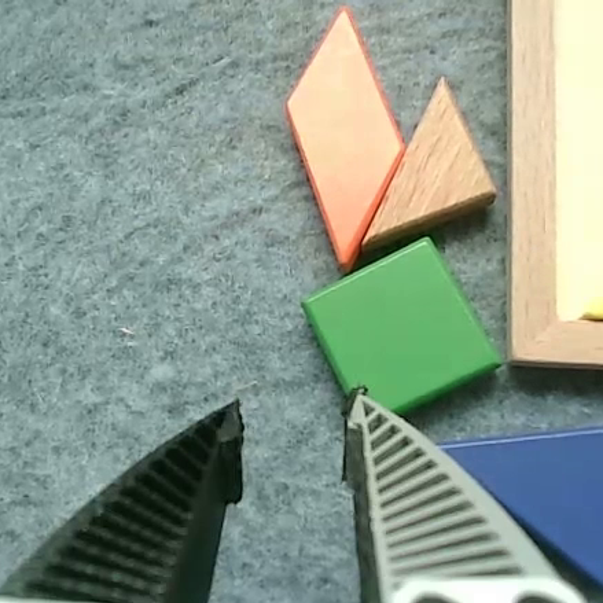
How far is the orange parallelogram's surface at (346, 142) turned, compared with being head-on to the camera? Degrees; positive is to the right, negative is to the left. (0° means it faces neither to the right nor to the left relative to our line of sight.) -7
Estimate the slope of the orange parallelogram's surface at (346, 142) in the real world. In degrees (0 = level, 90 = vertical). 0 degrees.
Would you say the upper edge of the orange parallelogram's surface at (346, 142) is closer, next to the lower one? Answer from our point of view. No.
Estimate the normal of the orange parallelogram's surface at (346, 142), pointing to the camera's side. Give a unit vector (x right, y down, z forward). (-0.17, -0.26, -0.95)
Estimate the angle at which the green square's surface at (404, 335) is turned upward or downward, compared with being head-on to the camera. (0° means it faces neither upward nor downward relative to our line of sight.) Up by 12 degrees.
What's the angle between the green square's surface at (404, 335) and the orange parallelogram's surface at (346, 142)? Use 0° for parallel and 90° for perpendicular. 1 degree.
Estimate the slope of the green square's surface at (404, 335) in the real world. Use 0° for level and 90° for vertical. 1 degree.
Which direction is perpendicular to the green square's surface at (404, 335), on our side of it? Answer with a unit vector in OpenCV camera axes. (-0.16, -0.26, -0.95)
